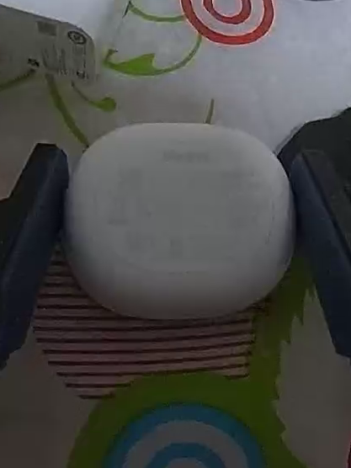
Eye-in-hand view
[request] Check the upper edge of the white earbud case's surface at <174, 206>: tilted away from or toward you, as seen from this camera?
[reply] Away from me.
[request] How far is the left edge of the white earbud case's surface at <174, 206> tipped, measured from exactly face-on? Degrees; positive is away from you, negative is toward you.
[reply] -1
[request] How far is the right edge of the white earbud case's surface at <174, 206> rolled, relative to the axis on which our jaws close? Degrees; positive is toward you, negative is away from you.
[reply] 0
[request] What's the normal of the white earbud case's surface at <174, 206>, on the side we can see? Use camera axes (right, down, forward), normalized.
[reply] x=0.02, y=-0.23, z=-0.97
